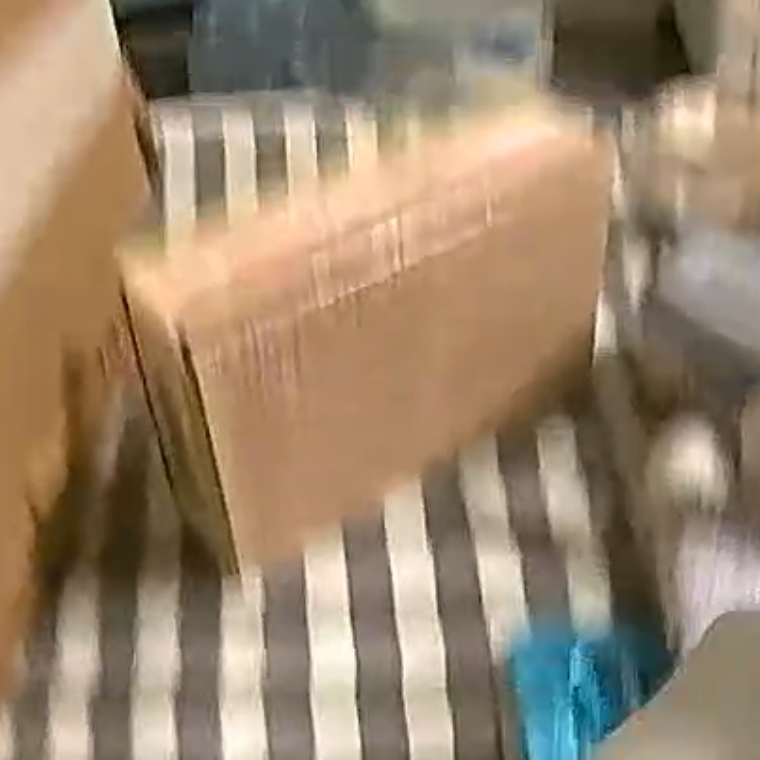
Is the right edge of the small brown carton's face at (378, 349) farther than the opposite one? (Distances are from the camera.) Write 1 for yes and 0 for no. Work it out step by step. Normal (right, down, forward): (0.58, 0.50, -0.65)
Result: 1
